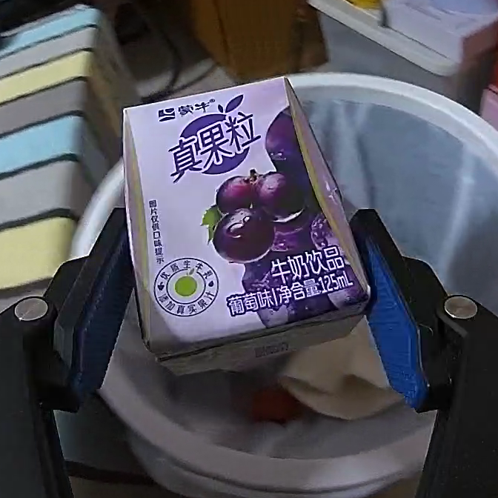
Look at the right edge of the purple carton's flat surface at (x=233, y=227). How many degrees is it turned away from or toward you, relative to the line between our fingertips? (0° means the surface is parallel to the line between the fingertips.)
toward me by 4°
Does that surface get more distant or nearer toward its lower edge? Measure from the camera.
nearer
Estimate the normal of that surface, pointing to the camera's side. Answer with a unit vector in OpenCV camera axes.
[-0.04, -0.37, -0.93]
